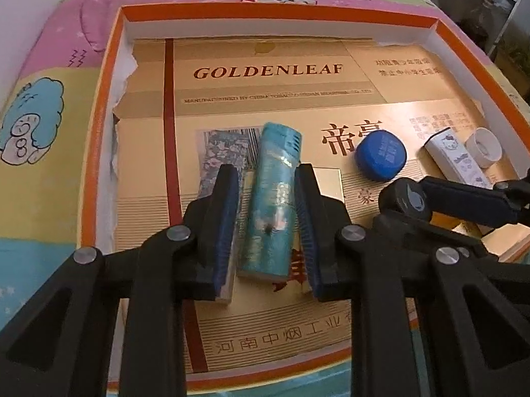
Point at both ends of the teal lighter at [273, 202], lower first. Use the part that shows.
[261, 280] and [285, 124]
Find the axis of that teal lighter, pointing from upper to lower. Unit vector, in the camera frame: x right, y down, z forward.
(-0.15, 0.91, -0.39)
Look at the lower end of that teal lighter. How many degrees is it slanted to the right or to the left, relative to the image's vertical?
Left by 9°
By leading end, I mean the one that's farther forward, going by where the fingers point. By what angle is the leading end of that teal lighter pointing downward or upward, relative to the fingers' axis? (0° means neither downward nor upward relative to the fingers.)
Up by 32°
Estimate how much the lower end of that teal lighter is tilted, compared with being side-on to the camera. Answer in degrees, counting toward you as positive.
24
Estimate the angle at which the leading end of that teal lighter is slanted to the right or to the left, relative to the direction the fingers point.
Right by 10°
